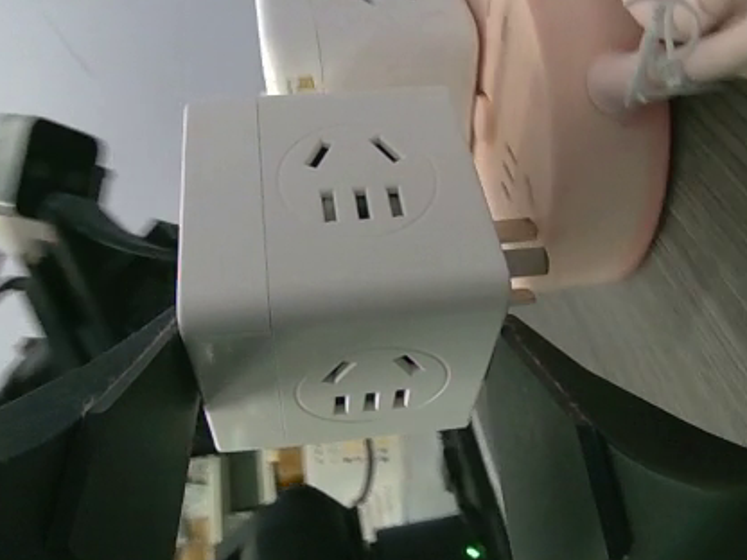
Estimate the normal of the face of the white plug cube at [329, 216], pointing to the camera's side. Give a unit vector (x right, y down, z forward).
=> x=0.04, y=-0.55, z=-0.83
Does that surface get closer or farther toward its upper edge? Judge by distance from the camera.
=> Farther
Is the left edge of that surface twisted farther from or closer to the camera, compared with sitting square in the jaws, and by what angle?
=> 1° closer
